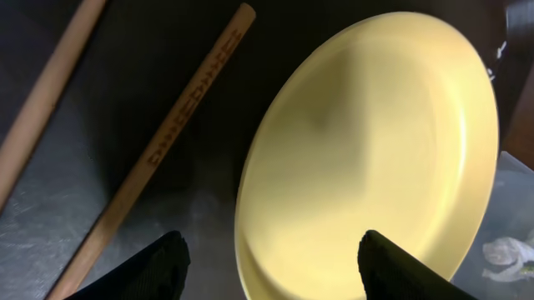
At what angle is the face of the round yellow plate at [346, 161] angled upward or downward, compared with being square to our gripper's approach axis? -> Upward by 14°
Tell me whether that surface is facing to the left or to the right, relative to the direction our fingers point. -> To the right
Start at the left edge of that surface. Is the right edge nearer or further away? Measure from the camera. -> Further away
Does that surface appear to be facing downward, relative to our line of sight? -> Yes
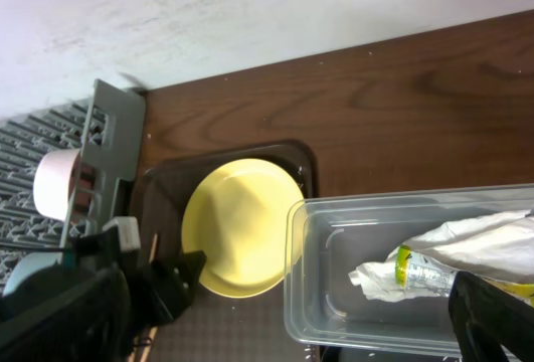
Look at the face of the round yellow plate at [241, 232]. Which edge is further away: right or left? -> The left edge
